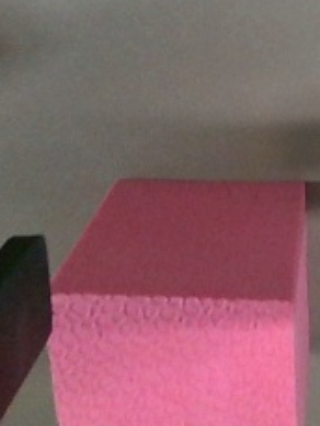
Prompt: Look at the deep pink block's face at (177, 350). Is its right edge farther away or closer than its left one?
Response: closer

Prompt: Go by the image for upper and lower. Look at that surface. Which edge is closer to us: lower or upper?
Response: upper

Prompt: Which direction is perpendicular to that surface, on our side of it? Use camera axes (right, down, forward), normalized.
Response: (-0.21, 0.49, -0.85)

